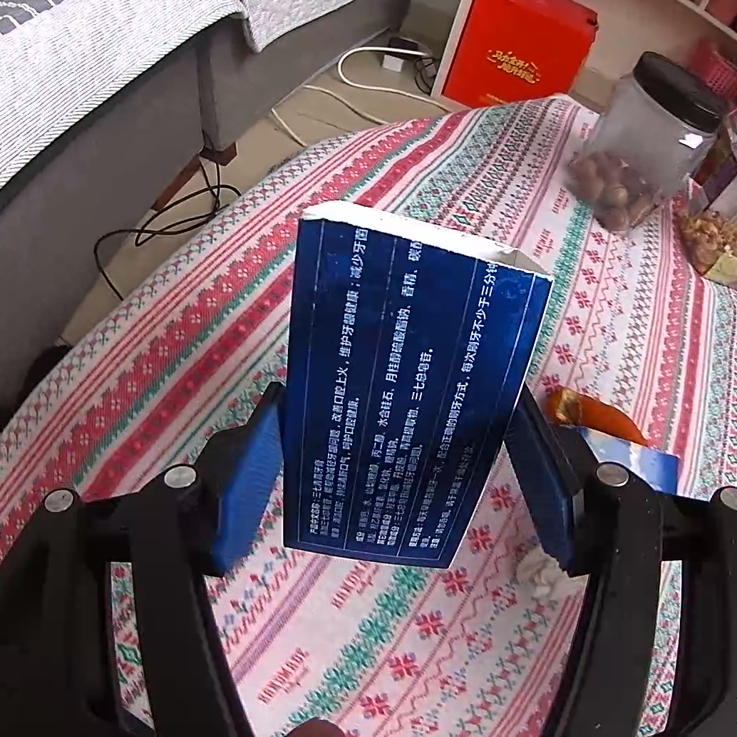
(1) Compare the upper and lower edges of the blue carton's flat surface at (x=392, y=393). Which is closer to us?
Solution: Upper
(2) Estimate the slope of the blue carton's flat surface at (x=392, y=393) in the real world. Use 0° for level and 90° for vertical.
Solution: 51 degrees
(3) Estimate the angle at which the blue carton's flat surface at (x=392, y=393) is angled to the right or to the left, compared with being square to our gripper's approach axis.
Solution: 1 degree right
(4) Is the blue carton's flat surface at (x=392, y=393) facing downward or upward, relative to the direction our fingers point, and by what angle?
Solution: 0 degrees
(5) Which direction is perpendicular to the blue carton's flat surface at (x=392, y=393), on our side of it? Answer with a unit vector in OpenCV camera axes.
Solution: [-0.03, 0.45, -0.89]
